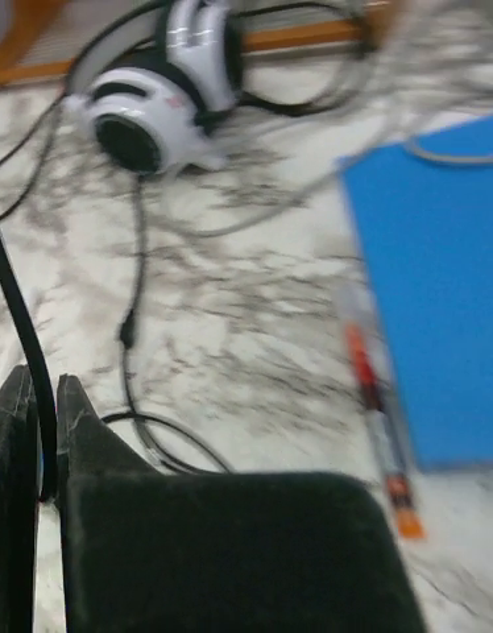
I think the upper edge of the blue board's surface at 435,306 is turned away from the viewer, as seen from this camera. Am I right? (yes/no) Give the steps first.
Normal (right, down, forward): [-0.26, -0.60, -0.76]
Result: Yes

